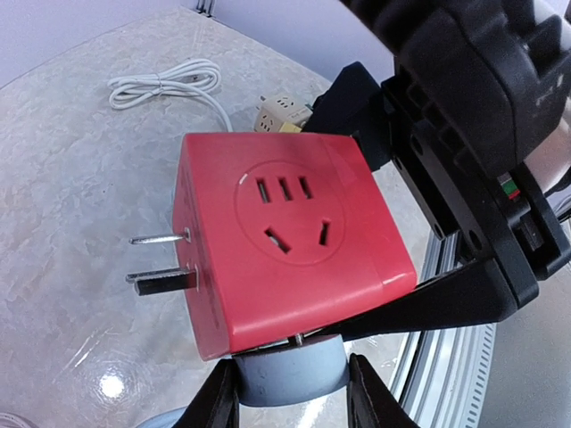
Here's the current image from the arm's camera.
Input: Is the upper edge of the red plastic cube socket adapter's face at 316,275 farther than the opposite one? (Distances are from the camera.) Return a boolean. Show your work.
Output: Normal (right, down, forward): (0.31, -0.46, -0.83)
Result: True
